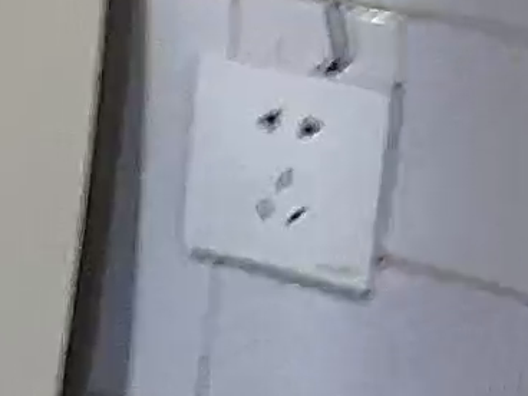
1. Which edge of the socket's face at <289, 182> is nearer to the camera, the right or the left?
Right.
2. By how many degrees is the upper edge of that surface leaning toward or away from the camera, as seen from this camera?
0 degrees.
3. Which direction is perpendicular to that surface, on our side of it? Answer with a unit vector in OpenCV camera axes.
[-0.25, 0.01, -0.97]
